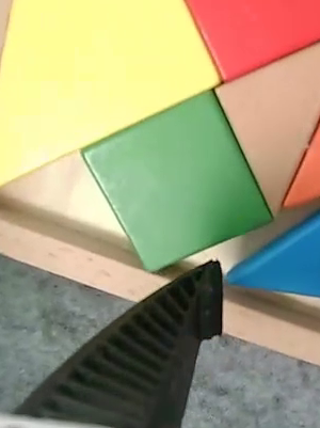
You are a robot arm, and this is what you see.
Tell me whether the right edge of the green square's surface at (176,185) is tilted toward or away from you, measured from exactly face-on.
Toward
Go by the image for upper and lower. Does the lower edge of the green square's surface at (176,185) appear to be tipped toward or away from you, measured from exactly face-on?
Away
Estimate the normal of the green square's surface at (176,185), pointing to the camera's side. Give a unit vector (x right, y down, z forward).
[-0.28, 0.32, -0.91]
